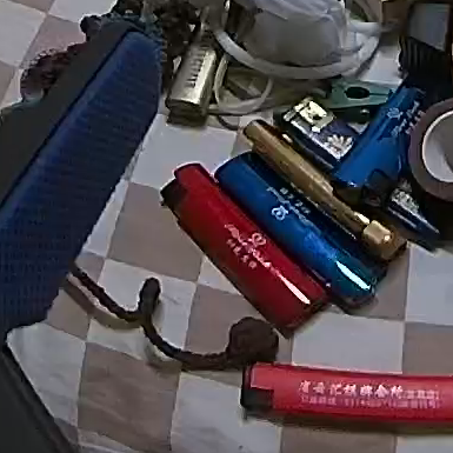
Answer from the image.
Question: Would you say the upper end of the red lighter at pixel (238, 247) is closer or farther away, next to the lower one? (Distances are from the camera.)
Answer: farther away

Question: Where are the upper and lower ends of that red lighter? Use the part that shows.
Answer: (174, 171) and (306, 319)

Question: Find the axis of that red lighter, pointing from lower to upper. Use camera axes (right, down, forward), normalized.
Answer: (-0.57, -0.69, 0.44)

